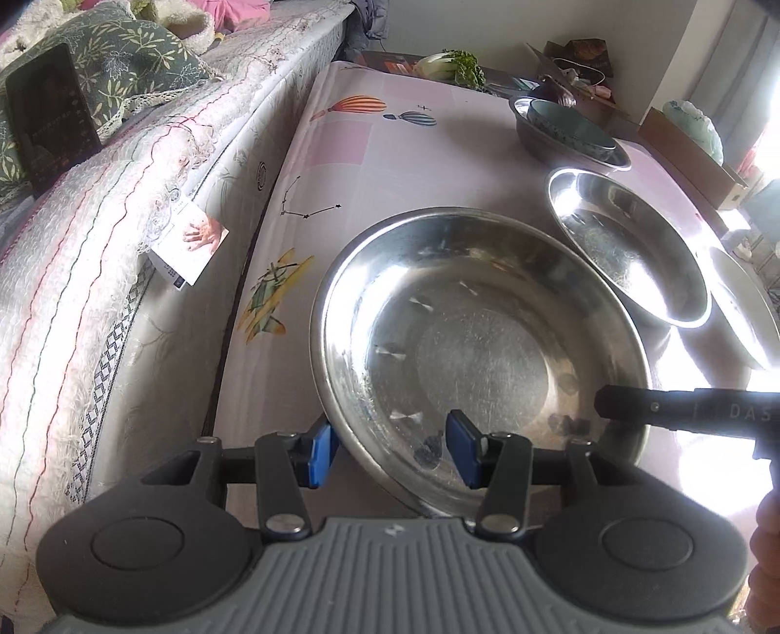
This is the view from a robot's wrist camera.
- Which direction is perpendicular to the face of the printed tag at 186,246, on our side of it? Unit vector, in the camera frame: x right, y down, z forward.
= x=0.80, y=-0.33, z=-0.50
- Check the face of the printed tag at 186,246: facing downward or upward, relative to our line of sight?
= upward
